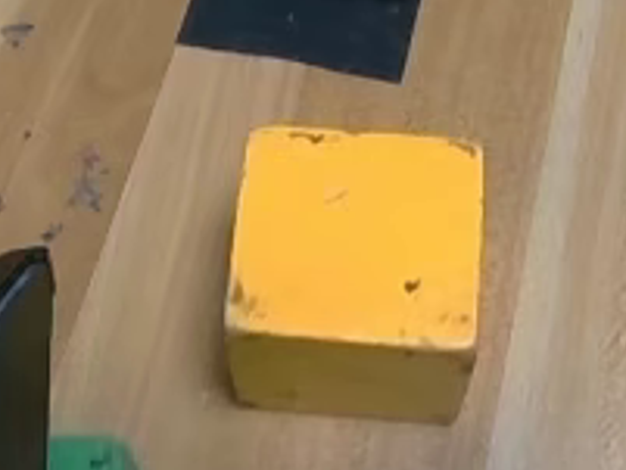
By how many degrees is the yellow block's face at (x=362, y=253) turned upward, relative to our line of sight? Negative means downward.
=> 26
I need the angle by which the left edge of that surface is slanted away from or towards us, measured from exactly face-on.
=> towards by 2°
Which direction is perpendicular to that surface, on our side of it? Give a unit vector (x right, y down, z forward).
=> [0.00, -0.46, -0.89]
